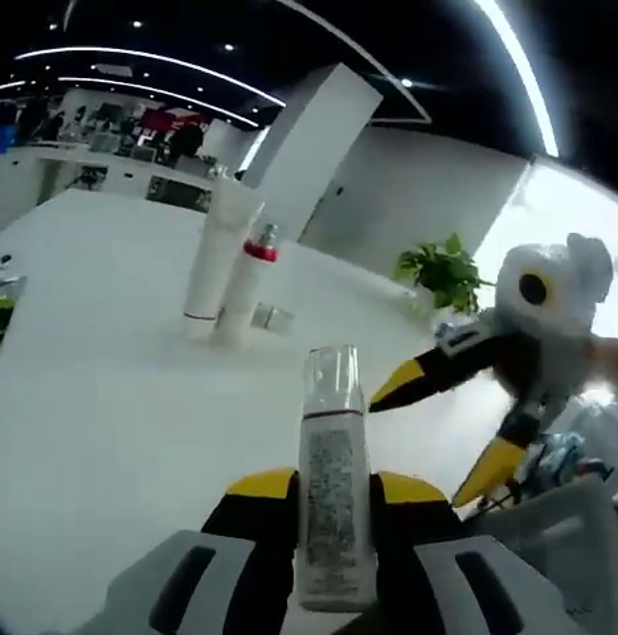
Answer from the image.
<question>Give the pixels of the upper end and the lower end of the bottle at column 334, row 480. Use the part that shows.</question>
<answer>column 332, row 346 and column 337, row 611</answer>
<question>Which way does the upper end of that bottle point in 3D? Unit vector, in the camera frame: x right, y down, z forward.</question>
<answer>(0.05, -0.69, 0.73)</answer>
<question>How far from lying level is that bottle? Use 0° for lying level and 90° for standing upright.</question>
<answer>19 degrees.</answer>
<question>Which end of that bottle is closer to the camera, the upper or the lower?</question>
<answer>Lower.</answer>
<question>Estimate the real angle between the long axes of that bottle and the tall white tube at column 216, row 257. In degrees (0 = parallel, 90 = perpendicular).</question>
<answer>69 degrees.</answer>
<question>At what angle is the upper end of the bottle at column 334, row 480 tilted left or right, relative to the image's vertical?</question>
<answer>Left by 1 degree.</answer>
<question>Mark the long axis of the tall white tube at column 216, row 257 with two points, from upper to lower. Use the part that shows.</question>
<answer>column 244, row 182 and column 196, row 334</answer>
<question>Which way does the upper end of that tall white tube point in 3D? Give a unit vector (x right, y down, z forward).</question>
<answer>(0.38, -0.86, -0.34)</answer>
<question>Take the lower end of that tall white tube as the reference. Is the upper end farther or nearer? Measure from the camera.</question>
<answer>Nearer.</answer>
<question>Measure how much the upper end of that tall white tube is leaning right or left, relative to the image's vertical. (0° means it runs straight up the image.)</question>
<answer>Right by 18 degrees.</answer>
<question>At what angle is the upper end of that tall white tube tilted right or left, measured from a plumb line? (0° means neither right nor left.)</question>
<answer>Left by 2 degrees.</answer>
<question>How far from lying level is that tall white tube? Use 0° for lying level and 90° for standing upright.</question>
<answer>87 degrees.</answer>
